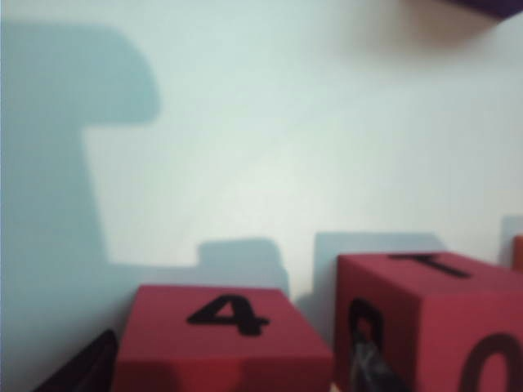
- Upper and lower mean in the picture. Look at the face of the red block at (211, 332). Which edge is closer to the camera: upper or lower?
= Lower
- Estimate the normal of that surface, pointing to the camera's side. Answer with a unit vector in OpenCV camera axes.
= x=0.10, y=-0.99, z=-0.06
